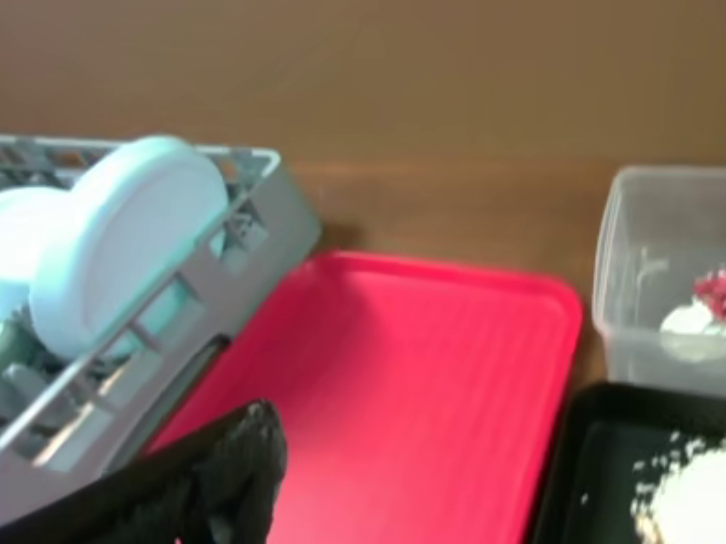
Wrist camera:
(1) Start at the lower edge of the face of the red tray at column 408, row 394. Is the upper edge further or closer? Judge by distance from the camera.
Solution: Further
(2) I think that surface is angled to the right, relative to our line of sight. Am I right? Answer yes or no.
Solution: No
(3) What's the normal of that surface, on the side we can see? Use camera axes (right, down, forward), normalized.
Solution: x=-0.29, y=-0.69, z=-0.66
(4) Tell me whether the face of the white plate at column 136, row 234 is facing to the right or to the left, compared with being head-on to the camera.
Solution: Right
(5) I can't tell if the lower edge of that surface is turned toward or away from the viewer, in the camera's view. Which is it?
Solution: Away
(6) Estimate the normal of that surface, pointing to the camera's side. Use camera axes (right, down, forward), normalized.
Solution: x=0.90, y=0.28, z=-0.33
